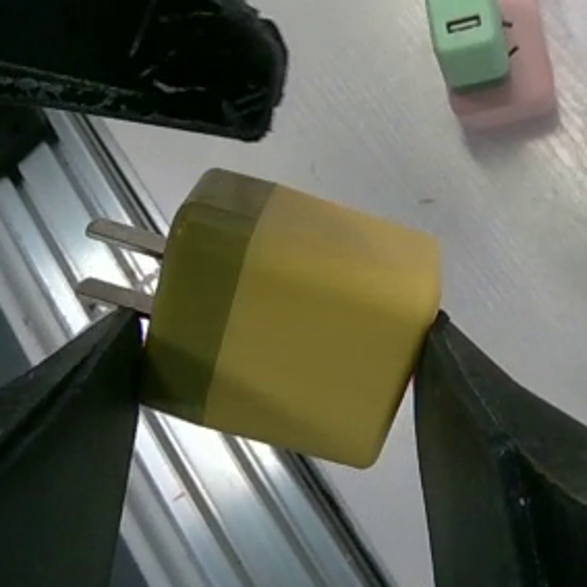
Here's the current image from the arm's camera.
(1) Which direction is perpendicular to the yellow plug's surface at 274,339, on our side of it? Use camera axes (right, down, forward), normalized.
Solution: [-0.13, 0.41, -0.90]
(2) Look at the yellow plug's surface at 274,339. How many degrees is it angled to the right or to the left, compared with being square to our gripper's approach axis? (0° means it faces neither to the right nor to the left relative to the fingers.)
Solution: 7° left.
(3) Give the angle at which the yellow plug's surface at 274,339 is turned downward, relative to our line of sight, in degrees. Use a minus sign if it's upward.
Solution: 28
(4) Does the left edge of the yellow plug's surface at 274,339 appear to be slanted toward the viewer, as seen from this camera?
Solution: No.
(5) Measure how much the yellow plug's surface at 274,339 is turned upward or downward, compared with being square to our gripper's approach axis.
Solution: 30° up.
